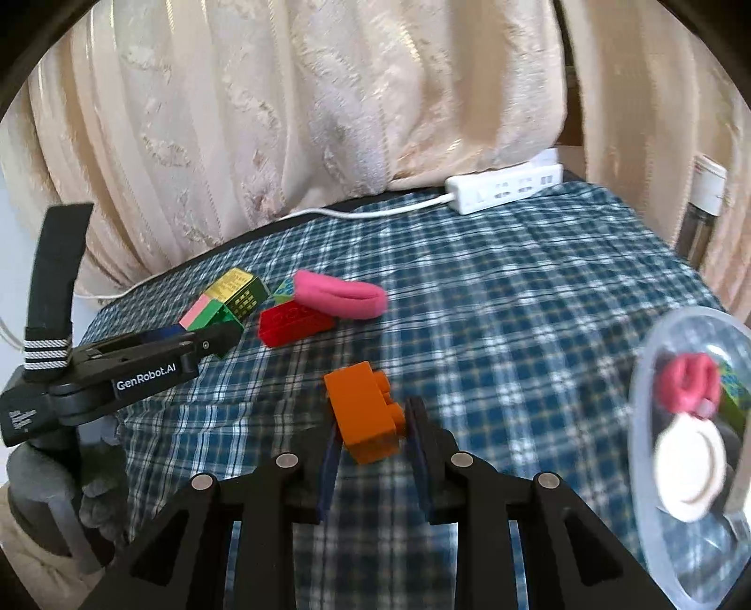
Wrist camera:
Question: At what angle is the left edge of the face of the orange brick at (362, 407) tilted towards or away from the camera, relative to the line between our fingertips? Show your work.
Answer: Normal (right, down, forward): x=-0.07, y=-0.73, z=-0.68
Line between the fingertips: x=1.00, y=0.00, z=0.00
Result: Away by 4 degrees.

